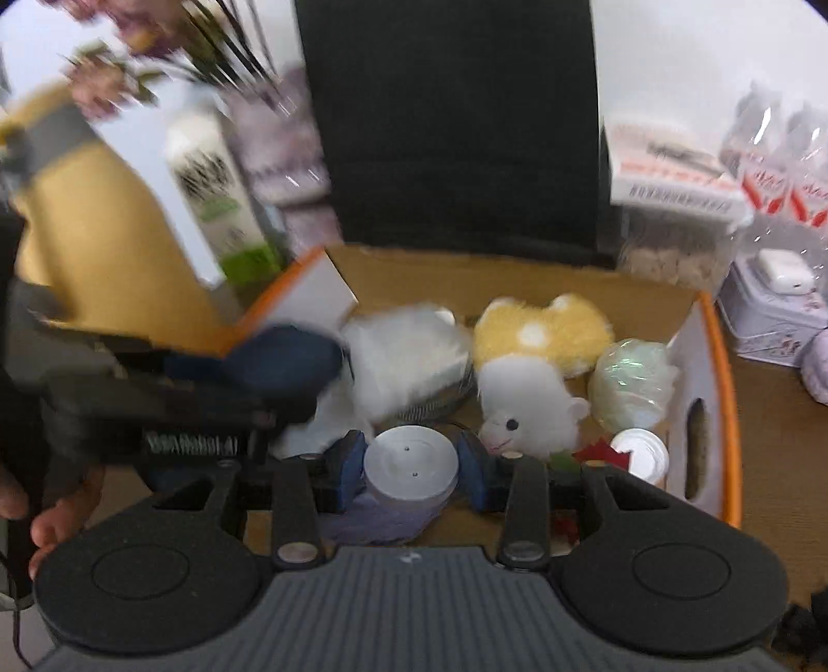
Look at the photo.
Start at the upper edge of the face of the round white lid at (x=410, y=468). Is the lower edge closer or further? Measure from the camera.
closer
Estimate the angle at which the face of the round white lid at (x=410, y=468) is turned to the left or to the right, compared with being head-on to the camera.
7 degrees left
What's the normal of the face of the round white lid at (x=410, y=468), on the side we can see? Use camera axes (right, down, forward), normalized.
(-0.10, -0.64, -0.77)
